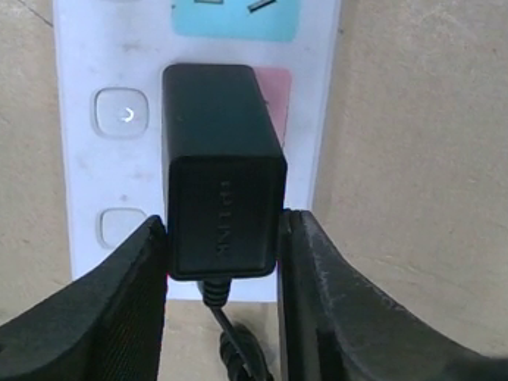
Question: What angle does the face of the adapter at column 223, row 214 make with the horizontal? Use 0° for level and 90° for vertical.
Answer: 8 deg.

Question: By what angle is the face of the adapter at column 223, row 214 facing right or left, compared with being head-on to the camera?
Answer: Right by 8 deg.

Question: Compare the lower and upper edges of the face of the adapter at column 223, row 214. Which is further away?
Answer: The lower edge.

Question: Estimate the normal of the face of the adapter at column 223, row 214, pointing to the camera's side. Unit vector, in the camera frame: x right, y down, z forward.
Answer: x=0.15, y=0.55, z=-0.82

